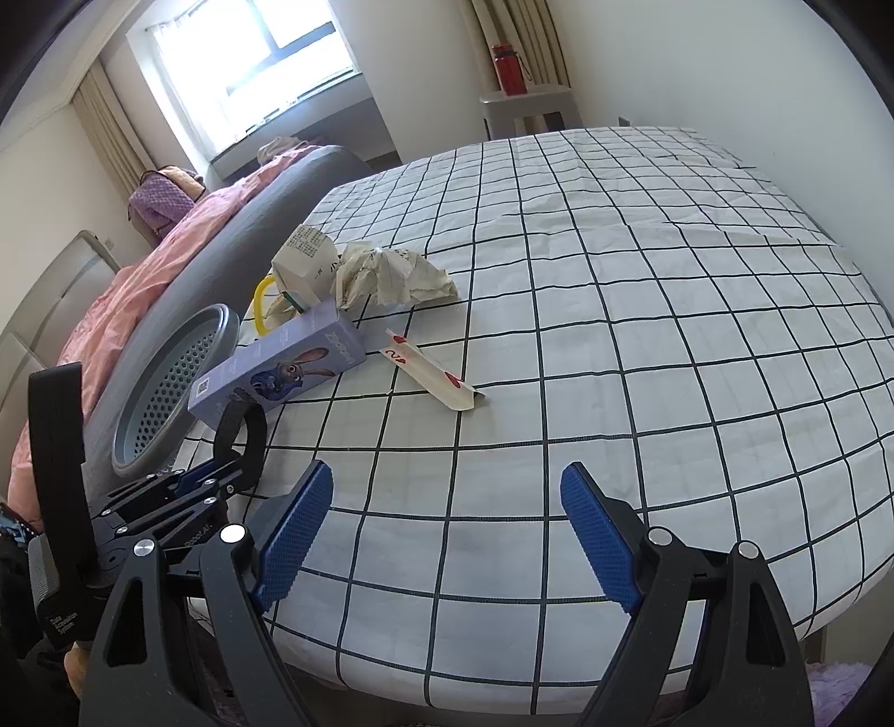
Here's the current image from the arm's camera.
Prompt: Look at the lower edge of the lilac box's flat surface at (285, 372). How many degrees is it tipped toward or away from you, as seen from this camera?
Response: 42° away

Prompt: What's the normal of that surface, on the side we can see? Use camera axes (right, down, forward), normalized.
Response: (0.32, 0.66, -0.68)

